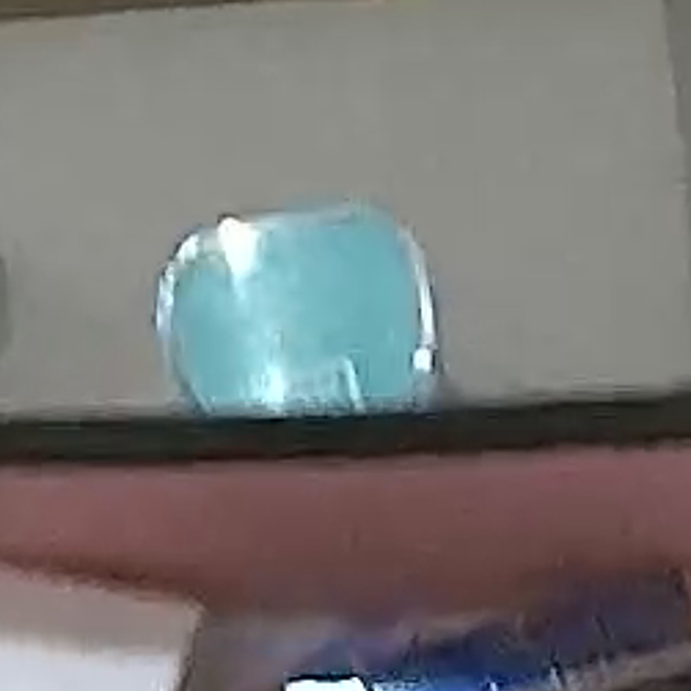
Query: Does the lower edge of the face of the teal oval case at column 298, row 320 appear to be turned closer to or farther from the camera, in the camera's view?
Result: Closer
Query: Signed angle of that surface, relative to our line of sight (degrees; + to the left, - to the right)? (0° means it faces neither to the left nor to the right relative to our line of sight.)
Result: 8
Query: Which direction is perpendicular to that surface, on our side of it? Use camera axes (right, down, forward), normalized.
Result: [-0.09, -0.58, -0.81]
